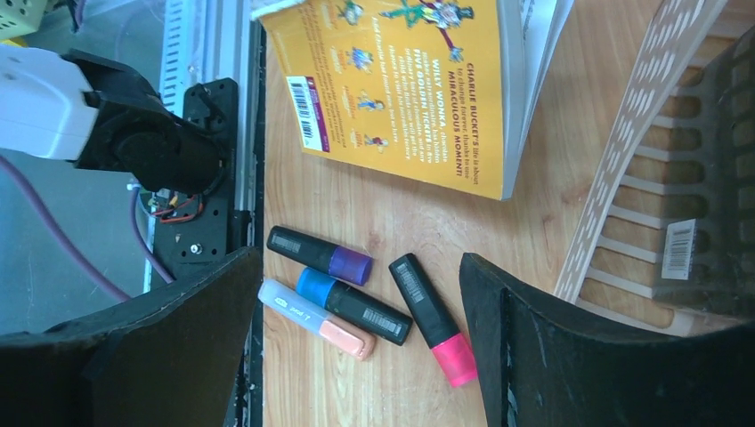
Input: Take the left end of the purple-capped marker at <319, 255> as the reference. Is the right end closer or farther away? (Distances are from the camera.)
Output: closer
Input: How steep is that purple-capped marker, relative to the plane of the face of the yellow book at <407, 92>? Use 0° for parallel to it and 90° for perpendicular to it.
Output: 14°
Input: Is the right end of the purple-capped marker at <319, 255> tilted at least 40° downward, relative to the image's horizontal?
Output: no
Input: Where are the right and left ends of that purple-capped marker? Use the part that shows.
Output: <369, 274> and <268, 235>
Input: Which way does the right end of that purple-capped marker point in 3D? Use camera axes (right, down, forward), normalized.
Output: x=0.88, y=0.28, z=-0.39
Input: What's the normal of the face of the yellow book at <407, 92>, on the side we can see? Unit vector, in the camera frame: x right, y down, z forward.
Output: x=-0.67, y=0.49, z=-0.56
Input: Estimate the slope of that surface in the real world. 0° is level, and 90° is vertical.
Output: 48°
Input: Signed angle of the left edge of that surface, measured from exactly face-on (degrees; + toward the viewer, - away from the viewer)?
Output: -41
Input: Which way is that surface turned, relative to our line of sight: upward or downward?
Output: downward
